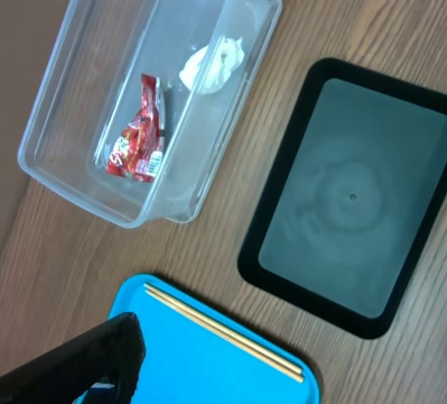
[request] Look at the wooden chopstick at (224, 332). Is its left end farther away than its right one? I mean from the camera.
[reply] Yep.
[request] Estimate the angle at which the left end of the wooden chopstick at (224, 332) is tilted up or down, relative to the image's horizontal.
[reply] 30 degrees up.
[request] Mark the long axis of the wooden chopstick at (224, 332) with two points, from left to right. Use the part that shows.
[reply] (143, 286) and (304, 377)
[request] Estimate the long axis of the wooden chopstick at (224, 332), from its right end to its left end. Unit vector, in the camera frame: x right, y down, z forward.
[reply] (-0.81, -0.39, 0.43)
